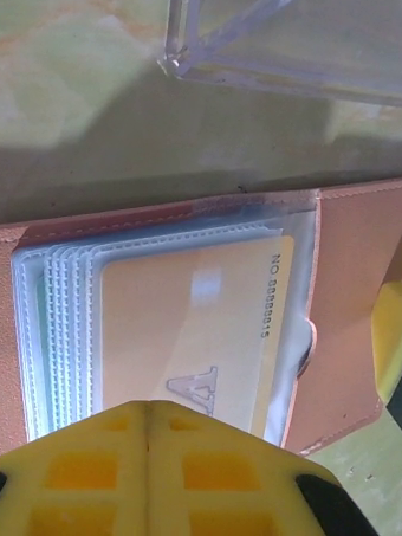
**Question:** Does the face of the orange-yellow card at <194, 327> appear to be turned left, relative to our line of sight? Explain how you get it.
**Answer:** Normal (right, down, forward): x=0.55, y=0.34, z=-0.76
Result: No

